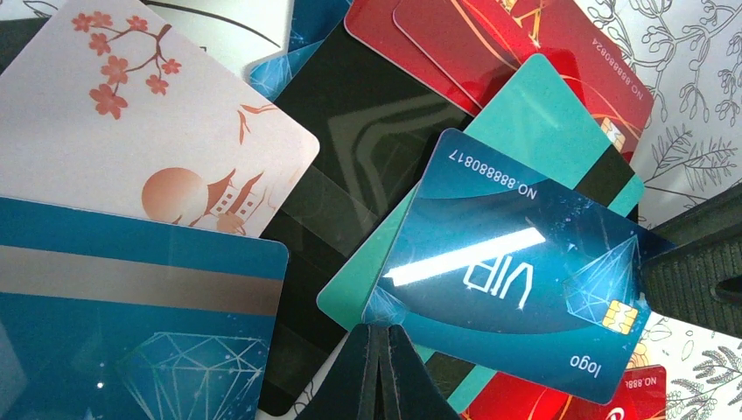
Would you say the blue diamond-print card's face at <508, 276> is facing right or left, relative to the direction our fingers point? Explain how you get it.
Normal (right, down, forward): (0.23, 0.12, -0.97)
Fingers: (0.02, -0.42, 0.91)
Result: Right
